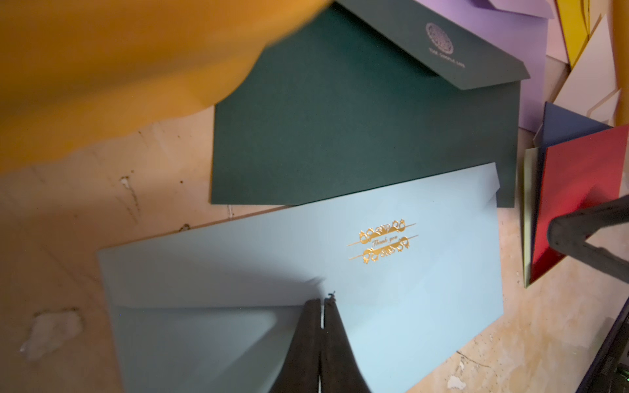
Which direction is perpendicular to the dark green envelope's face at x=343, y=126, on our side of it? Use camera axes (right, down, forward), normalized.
(0.43, 0.09, -0.90)
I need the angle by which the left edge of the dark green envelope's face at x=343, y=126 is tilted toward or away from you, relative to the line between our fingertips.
Toward by 26°.
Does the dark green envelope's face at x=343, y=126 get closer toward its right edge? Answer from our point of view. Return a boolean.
False
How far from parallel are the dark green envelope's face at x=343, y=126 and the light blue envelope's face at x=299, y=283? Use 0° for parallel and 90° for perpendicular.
2°.
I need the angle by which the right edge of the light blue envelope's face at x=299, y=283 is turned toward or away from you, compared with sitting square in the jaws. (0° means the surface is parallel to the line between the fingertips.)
Away by 26°.
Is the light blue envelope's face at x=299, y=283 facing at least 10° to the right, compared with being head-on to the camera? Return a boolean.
True
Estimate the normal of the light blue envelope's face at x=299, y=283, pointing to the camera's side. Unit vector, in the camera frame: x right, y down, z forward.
(0.43, 0.06, -0.90)
